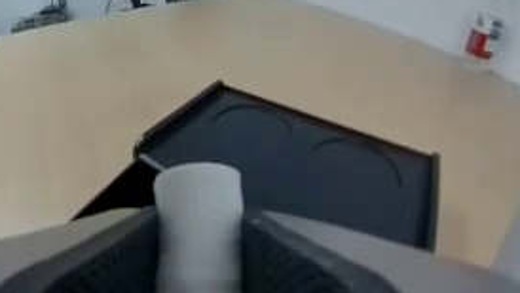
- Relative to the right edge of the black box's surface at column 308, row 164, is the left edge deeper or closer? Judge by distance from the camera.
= Closer
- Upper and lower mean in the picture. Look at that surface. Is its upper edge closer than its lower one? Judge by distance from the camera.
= No
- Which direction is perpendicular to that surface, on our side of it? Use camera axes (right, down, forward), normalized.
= x=0.08, y=-0.70, z=-0.71
